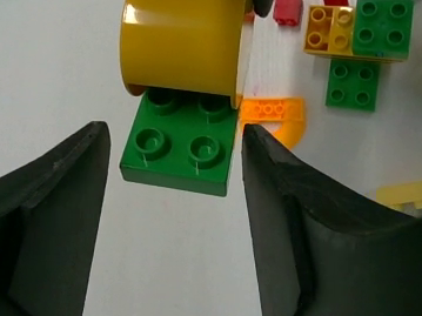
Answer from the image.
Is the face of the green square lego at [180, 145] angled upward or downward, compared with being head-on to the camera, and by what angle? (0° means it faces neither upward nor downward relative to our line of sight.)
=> up by 17 degrees
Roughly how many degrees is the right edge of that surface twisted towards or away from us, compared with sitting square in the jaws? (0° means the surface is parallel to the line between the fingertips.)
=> towards by 5 degrees
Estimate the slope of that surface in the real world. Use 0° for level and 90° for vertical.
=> 23 degrees
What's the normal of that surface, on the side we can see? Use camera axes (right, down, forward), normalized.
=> x=-0.05, y=-0.27, z=-0.96
